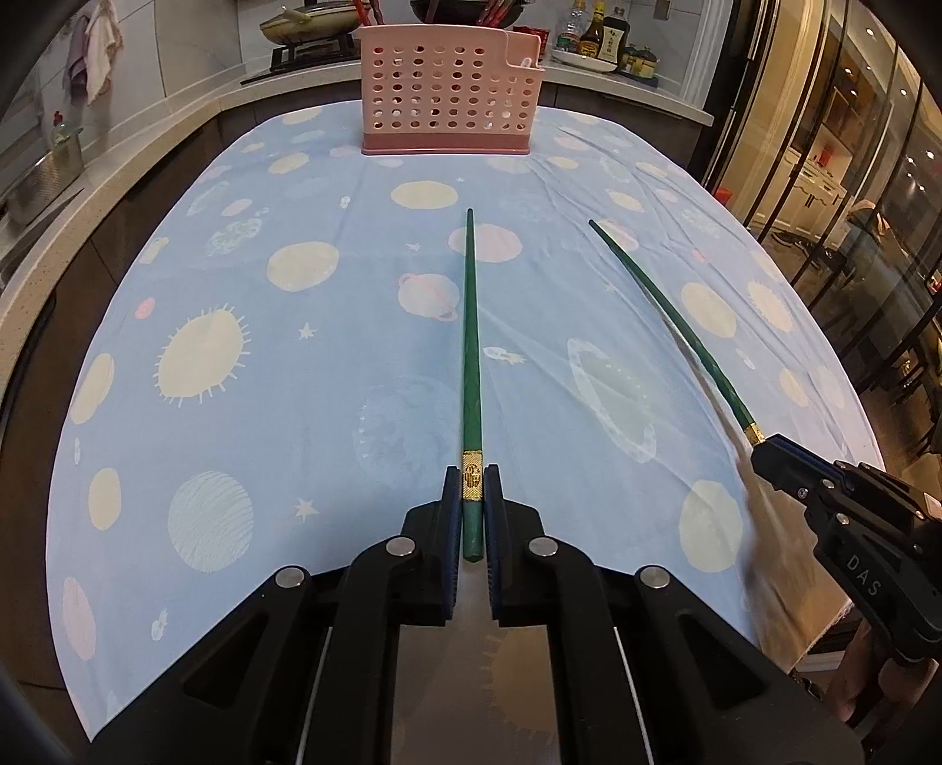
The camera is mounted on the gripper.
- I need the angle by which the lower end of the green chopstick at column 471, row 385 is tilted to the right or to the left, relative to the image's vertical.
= 1 degree right
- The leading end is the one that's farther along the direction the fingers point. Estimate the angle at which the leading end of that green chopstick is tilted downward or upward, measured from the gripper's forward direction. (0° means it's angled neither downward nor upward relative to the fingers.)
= 37 degrees up
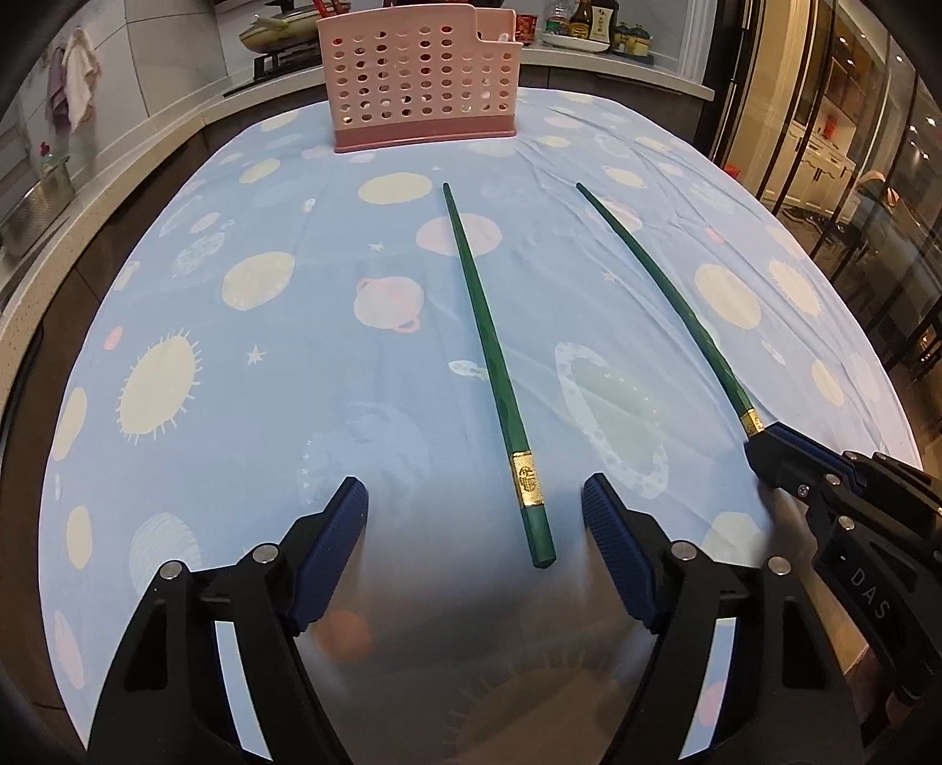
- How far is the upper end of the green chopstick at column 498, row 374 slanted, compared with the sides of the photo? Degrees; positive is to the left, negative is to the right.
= 15
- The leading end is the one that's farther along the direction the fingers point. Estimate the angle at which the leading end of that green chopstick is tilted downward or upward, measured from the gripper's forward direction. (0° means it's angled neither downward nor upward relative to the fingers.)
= 41 degrees up
